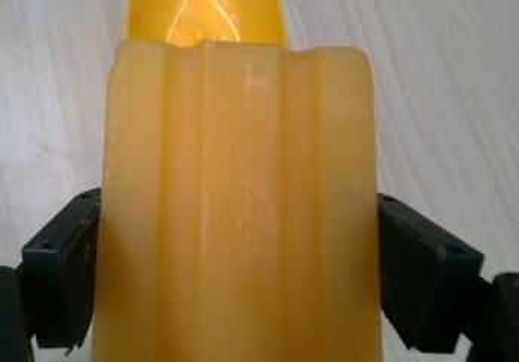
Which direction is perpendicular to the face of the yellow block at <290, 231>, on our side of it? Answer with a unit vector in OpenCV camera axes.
x=0.18, y=-0.11, z=-0.98
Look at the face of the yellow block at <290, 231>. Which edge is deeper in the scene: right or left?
Right
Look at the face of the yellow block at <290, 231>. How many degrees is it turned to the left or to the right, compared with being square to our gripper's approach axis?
0°
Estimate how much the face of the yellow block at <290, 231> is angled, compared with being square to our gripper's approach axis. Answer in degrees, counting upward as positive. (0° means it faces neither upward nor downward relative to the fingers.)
24
